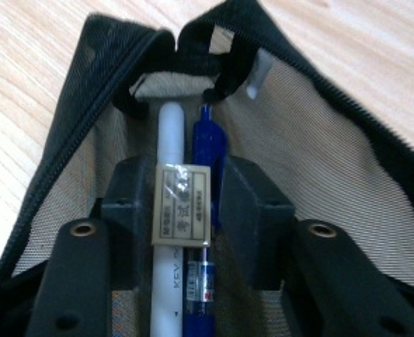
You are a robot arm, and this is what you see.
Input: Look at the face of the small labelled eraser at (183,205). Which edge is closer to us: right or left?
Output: the left edge
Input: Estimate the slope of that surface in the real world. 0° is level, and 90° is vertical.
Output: 5 degrees
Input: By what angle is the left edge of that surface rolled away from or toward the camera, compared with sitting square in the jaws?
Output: toward the camera by 2 degrees
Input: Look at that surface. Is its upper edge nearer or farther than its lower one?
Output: farther
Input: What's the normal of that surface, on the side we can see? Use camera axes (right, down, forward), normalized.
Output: [0.21, -0.27, -0.94]
